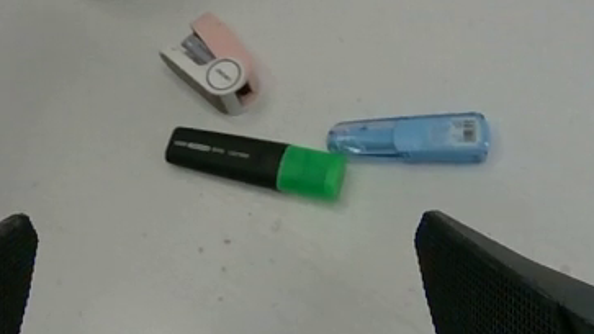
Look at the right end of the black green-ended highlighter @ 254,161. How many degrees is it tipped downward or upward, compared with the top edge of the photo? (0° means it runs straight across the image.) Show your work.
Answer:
Ends: right 342,181; left 168,141
Result: down by 13 degrees
